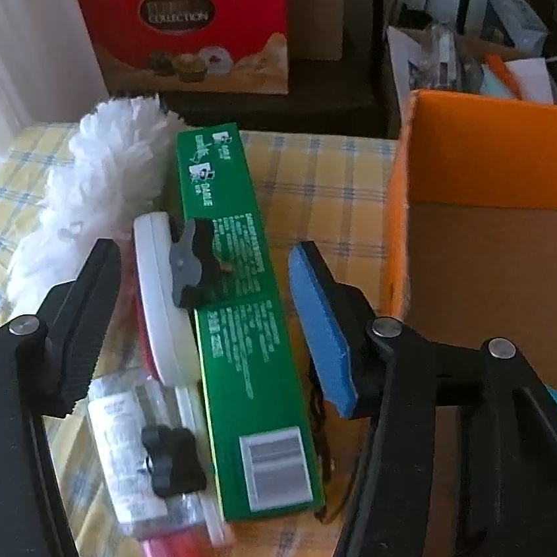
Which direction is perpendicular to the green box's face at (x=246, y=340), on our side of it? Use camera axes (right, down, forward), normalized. (-0.01, -0.44, -0.90)
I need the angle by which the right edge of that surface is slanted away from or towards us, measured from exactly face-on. towards us by 4 degrees
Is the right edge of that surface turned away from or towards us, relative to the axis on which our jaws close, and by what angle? towards us by 9 degrees
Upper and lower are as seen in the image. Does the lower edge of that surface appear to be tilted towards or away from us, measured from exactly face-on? towards us
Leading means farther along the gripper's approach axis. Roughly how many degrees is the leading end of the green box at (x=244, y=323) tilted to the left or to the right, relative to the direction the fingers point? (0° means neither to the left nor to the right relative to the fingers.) to the left by 6 degrees
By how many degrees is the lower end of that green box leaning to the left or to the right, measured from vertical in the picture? to the right by 9 degrees
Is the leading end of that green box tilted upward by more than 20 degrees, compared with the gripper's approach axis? yes
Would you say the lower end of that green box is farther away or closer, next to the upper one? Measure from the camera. closer
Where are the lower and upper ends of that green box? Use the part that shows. (x=273, y=514) and (x=213, y=126)
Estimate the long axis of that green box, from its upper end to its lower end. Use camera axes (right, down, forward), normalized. (0.20, 0.88, -0.43)
